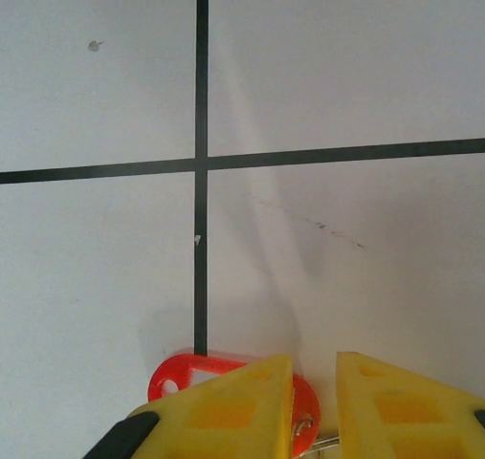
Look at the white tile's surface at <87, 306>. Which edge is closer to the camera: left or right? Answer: Right
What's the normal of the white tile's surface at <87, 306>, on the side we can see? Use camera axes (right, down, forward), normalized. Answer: x=-0.32, y=-0.10, z=-0.94
